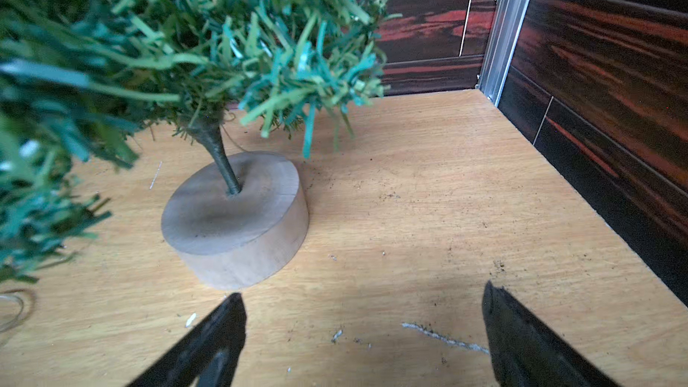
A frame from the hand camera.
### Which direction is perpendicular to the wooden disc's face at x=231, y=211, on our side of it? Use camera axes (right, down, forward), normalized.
(-0.08, -0.68, -0.73)

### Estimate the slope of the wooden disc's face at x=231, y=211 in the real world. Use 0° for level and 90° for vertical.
2°

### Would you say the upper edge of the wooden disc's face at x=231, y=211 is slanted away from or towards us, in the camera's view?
Away

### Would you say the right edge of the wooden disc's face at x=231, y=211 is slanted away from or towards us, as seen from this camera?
Towards

